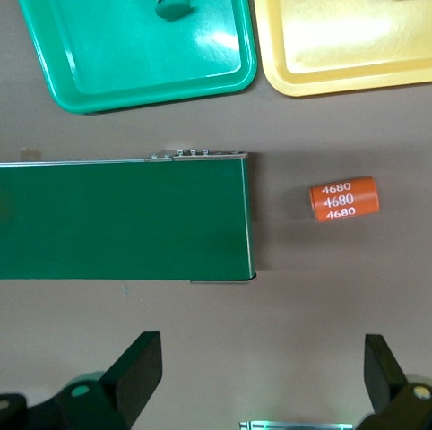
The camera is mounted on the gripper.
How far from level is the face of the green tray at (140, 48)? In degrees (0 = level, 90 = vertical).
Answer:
1°
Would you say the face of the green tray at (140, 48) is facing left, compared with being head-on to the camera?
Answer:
yes
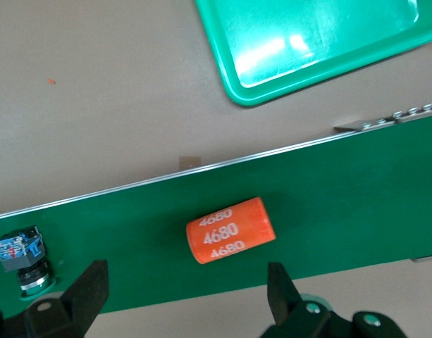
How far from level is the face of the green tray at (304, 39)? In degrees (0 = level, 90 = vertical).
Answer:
1°
